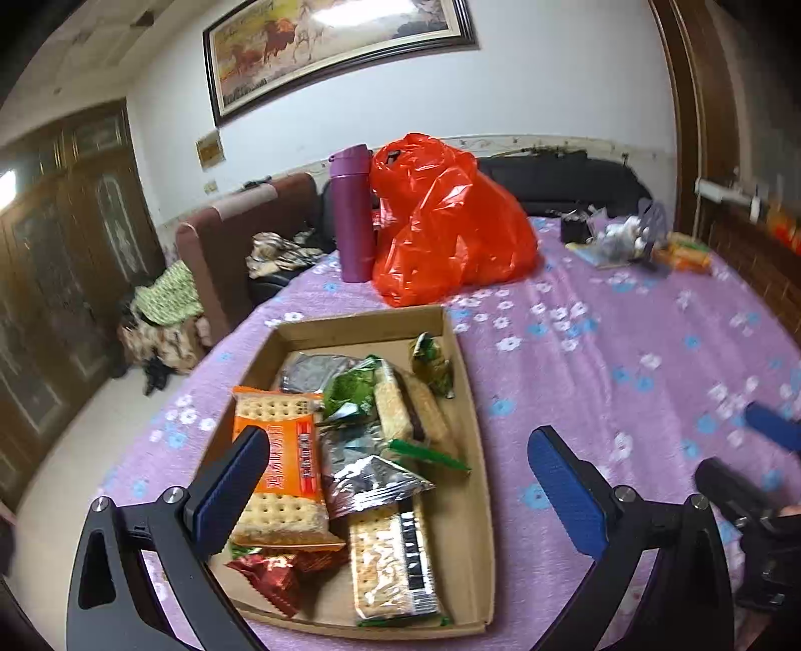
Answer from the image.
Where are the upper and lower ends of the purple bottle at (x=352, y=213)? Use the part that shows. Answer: (x=345, y=145) and (x=360, y=282)
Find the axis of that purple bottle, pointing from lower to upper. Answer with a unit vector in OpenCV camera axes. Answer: (-0.08, -0.91, -0.41)
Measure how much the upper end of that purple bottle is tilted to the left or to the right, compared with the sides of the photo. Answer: Left by 6 deg.
